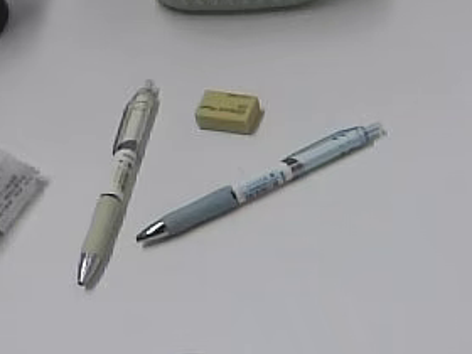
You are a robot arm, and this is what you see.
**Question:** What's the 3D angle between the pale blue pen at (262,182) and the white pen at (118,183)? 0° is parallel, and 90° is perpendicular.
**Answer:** 55°.

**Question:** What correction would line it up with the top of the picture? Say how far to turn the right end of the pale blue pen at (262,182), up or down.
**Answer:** Turn it down by 26°.

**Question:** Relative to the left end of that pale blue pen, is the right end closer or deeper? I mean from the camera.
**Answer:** Deeper.

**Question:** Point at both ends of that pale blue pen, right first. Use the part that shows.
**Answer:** (381,124) and (138,242)

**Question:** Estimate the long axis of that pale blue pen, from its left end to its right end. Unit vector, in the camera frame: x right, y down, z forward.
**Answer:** (0.88, -0.44, 0.17)

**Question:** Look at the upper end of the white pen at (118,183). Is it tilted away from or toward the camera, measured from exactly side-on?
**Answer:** Away.

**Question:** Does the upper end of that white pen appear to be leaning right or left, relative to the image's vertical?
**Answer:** Right.

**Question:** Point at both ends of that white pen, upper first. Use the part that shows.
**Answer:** (151,81) and (85,287)

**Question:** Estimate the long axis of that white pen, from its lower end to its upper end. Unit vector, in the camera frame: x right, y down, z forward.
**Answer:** (0.16, -0.74, 0.65)

